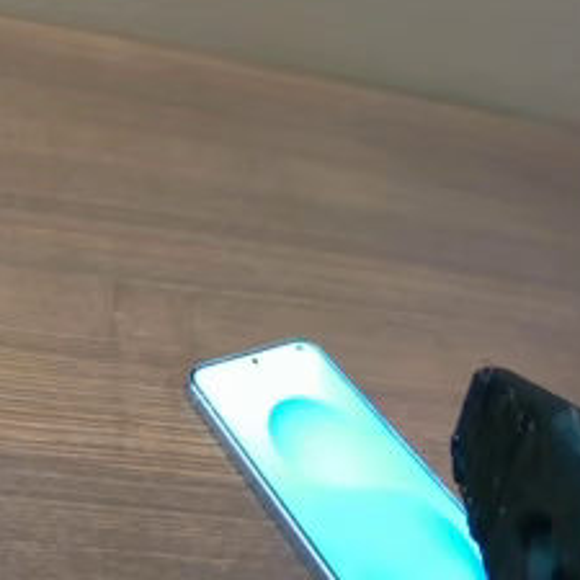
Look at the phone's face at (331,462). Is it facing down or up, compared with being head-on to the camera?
Up.
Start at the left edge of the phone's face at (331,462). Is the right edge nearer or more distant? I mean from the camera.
More distant.
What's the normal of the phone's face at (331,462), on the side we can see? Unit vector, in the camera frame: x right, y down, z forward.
x=0.34, y=-0.72, z=-0.61
